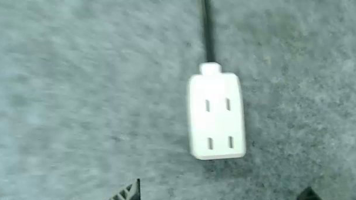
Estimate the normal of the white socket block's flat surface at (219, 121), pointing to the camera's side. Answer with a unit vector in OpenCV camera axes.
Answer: [0.04, -0.12, -0.99]
